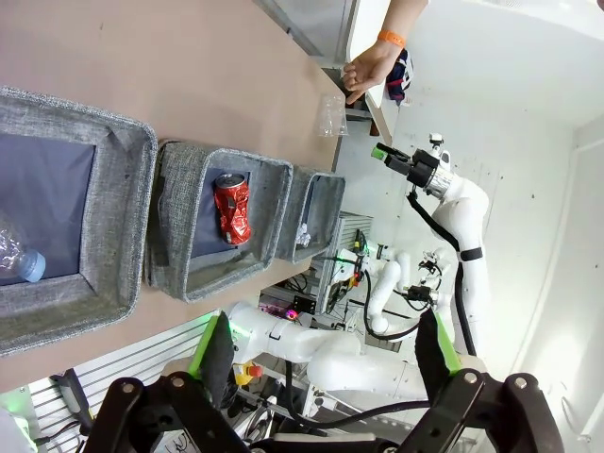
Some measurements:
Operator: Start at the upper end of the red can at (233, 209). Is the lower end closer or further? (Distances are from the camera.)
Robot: further
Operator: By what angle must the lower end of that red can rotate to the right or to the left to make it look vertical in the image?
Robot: turn it 8 degrees left
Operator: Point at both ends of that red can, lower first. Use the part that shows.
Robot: (238, 244) and (228, 173)
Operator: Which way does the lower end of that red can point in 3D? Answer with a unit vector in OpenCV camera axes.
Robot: (0.02, 0.84, 0.54)
